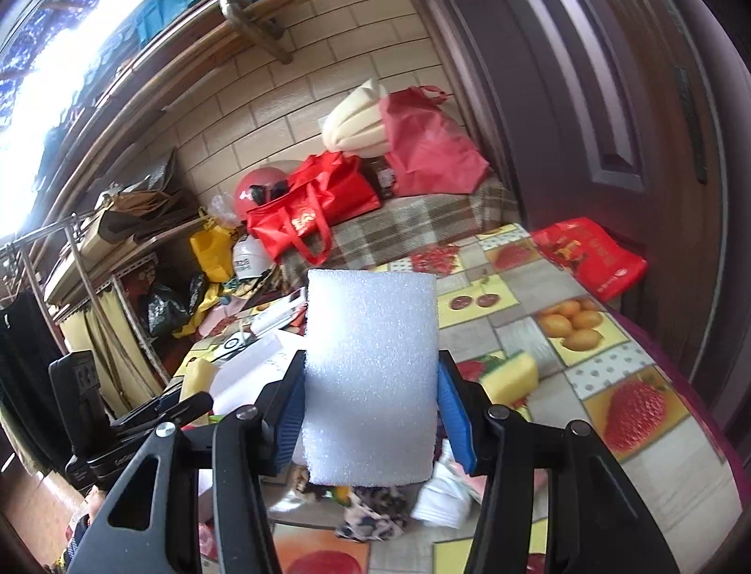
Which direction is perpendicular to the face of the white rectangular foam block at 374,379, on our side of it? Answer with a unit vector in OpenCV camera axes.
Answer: x=0.05, y=-0.25, z=-0.97
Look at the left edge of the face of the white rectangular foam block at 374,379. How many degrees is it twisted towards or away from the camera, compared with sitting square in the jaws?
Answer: 2 degrees towards the camera
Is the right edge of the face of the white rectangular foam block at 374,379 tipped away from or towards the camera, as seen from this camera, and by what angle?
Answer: 2 degrees away from the camera
